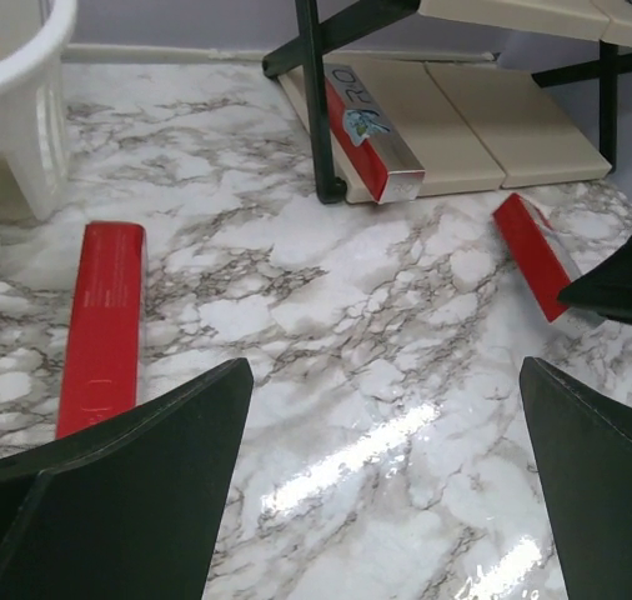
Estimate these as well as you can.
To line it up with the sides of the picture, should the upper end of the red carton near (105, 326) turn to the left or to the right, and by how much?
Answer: turn it to the left by 4°
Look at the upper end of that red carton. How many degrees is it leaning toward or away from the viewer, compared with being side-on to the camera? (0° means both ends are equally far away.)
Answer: away from the viewer by 31°
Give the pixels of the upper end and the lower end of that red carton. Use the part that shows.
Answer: (113, 220) and (98, 435)
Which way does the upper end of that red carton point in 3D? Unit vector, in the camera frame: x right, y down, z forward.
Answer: (-0.14, -0.84, 0.52)
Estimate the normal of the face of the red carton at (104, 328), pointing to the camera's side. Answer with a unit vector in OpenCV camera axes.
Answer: (0.23, -0.54, -0.81)
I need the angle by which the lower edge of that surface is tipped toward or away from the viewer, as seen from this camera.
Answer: toward the viewer by 30°
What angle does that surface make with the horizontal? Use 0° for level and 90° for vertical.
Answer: 1°
